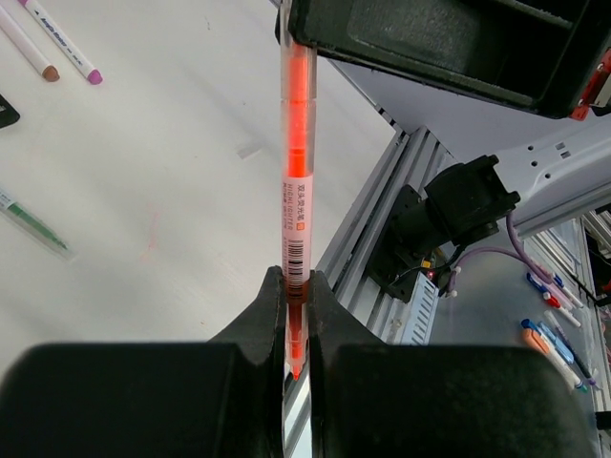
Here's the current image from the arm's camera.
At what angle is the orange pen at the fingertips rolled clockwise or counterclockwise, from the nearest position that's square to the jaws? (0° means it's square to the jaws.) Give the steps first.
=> Ends: upper [300, 0]; lower [296, 378]
Axis, lower to upper (right, down, forward): (0.02, -0.90, -0.43)
Fingers: (0.01, -0.75, 0.66)
Result: 1 degree CW
